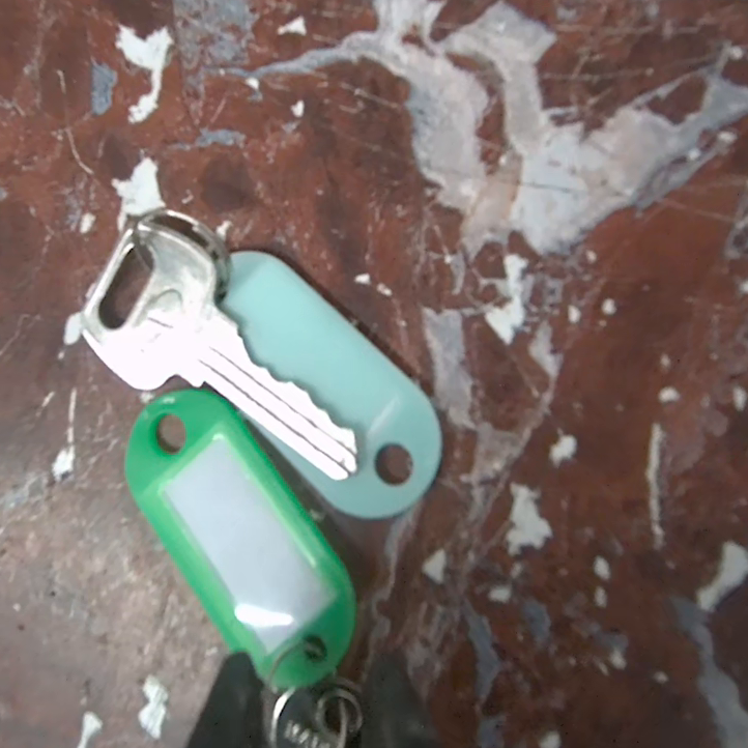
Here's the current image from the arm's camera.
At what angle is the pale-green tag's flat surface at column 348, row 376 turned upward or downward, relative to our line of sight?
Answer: Down by 2°.
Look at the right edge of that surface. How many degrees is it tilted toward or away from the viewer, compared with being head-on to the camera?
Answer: Toward by 7°.
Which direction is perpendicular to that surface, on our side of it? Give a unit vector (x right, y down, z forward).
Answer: x=-0.09, y=0.03, z=-1.00
